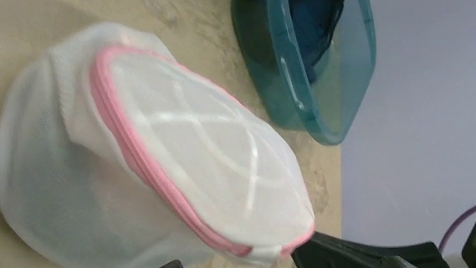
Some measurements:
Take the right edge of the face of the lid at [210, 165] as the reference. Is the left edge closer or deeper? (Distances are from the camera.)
Closer.

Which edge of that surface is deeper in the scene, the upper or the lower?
Upper.

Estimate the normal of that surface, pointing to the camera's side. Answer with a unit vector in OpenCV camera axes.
x=0.57, y=-0.44, z=-0.69

